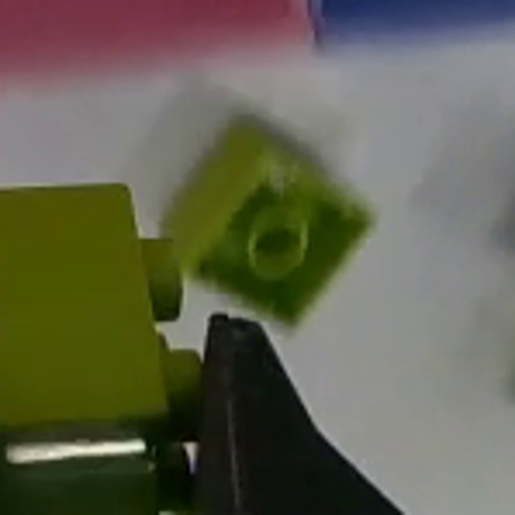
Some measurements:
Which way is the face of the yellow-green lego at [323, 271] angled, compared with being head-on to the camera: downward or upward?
downward

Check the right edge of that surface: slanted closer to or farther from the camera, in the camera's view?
farther from the camera

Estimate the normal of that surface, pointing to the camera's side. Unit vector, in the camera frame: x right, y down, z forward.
x=0.29, y=0.44, z=-0.85

